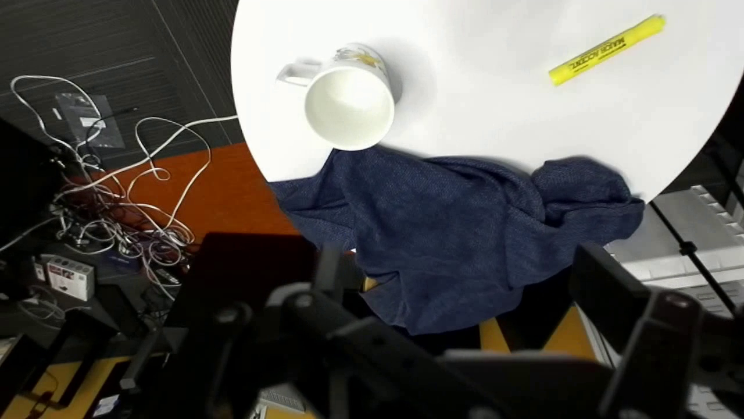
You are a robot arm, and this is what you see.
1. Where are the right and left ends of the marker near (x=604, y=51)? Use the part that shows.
(x=665, y=18) and (x=551, y=80)
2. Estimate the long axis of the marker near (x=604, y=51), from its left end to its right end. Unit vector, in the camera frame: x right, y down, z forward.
x=0.83, y=-0.42, z=-0.37
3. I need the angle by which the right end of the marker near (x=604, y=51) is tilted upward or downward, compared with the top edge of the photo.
28° up
